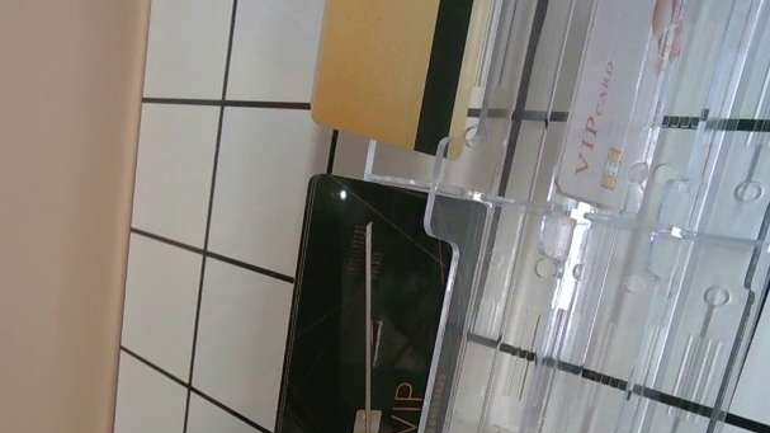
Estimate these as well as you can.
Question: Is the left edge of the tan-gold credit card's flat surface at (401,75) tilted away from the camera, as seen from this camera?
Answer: No.

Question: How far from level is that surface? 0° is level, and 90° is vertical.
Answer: 71 degrees.

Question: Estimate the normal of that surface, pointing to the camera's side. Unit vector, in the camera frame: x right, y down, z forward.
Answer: x=0.60, y=0.11, z=-0.79

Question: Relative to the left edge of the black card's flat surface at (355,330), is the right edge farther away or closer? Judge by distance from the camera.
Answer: Farther away.

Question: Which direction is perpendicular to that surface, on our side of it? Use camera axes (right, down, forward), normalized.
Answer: x=0.24, y=0.04, z=-0.97

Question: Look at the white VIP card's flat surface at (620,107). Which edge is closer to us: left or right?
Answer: Right.

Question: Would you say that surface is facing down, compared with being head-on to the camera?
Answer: No.

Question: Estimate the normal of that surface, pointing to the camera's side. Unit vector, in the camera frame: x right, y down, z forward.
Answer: x=-0.56, y=-0.09, z=-0.82

